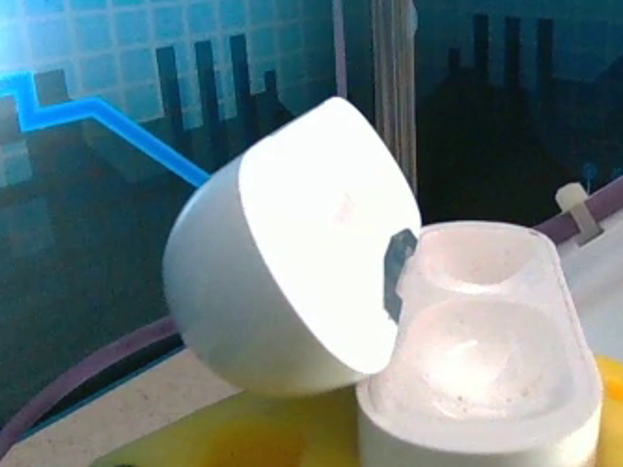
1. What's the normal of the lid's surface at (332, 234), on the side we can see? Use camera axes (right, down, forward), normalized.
[0.74, -0.51, -0.44]
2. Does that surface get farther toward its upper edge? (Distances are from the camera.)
Yes.
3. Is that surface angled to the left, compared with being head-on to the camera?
No.
